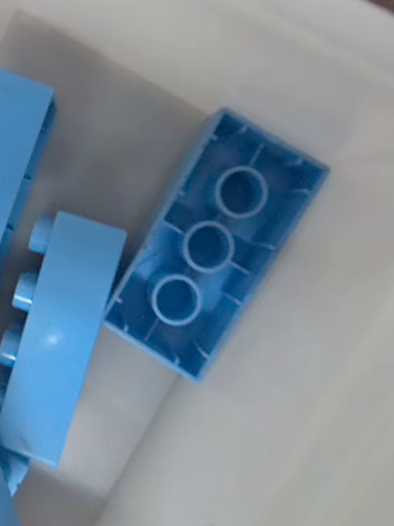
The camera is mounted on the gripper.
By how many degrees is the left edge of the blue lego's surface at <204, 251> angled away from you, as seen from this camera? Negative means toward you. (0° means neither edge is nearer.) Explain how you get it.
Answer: Normal (right, down, forward): x=0.08, y=0.05, z=-1.00
Result: -5
